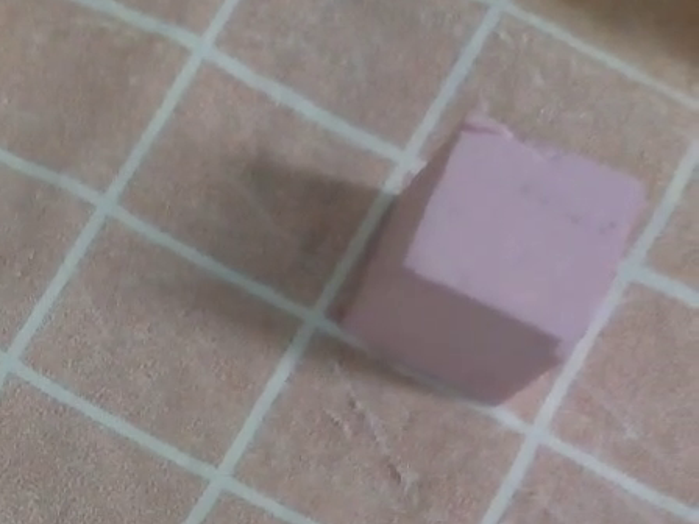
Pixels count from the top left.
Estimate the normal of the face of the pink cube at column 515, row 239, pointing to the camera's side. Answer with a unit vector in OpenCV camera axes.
[0.32, -0.41, -0.85]

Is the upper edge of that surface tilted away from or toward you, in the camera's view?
away

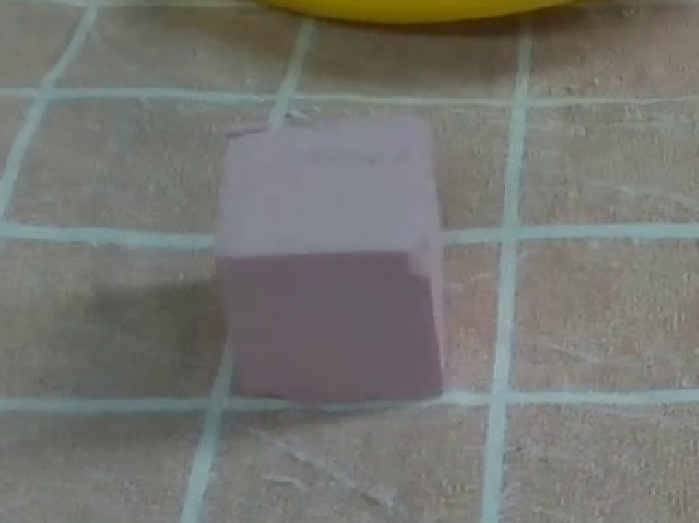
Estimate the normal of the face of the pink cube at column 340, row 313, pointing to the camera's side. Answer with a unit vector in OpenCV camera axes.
[-0.10, 0.69, -0.72]

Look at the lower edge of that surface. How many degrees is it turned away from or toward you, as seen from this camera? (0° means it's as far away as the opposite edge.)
away by 46°

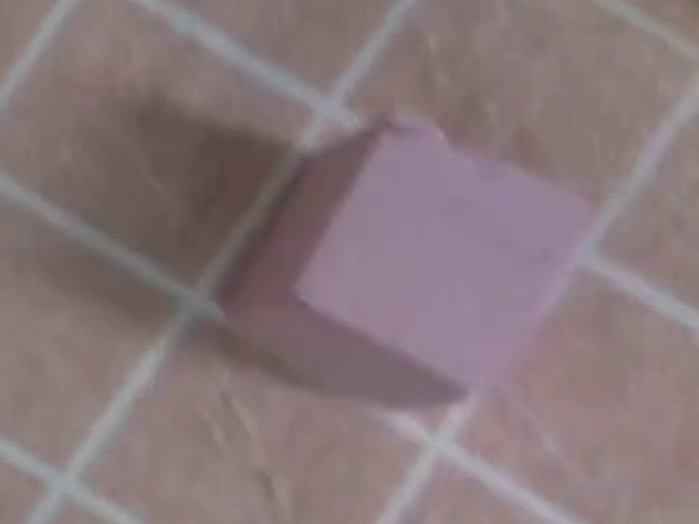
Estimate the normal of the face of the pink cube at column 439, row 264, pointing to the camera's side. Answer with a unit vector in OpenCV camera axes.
[0.36, -0.15, -0.92]

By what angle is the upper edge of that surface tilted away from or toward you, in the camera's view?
away by 9°

